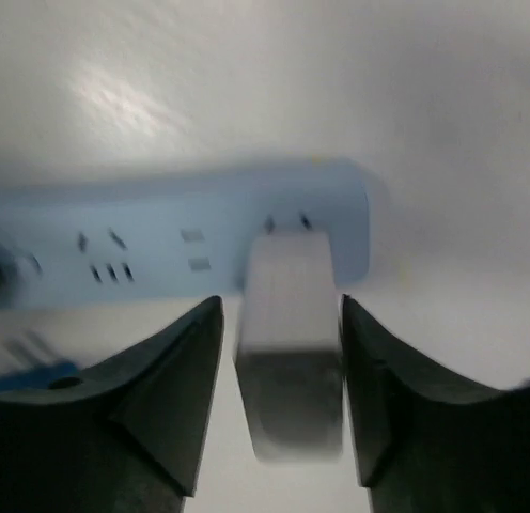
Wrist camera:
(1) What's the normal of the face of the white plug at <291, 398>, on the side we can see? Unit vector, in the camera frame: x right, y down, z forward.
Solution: x=0.03, y=0.54, z=-0.84
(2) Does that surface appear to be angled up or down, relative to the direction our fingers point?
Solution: Up
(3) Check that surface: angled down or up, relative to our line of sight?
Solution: Down
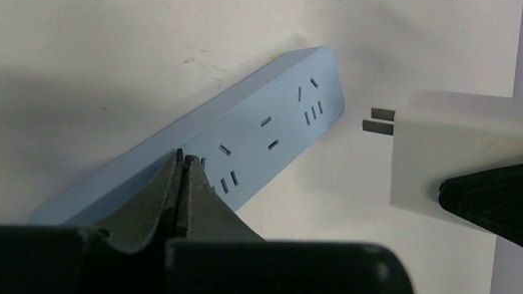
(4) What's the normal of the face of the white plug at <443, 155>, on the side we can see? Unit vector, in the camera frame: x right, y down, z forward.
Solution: x=-0.49, y=0.50, z=-0.72
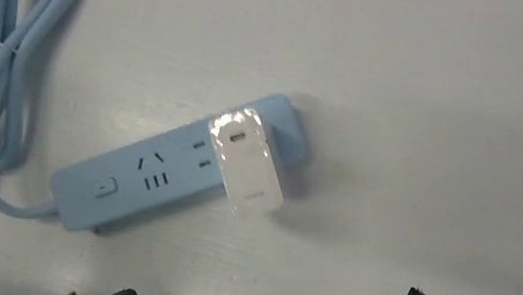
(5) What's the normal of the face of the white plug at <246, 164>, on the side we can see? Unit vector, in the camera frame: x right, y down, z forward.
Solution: x=-0.17, y=-0.10, z=-0.98
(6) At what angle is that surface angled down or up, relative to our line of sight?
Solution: 4° up
